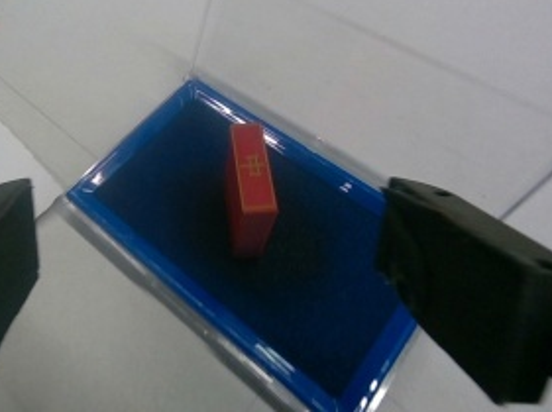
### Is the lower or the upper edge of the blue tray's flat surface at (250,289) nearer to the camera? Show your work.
Normal (right, down, forward): [0.14, -0.43, -0.89]
Result: Lower.

